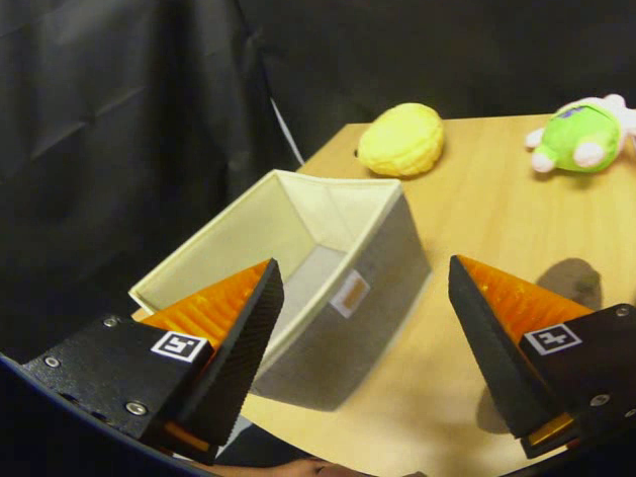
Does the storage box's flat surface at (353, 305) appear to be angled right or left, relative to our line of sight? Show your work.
Normal (right, down, forward): [0.73, 0.21, -0.65]
Result: Right
